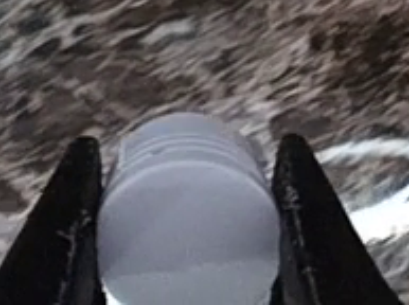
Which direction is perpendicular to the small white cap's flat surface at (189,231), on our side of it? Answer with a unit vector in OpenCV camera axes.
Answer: [0.07, 0.31, -0.95]
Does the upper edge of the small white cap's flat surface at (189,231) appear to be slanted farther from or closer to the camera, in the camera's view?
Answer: Closer to the camera
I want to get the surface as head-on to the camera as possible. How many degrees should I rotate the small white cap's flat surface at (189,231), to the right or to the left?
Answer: Turn it 3 degrees to the left
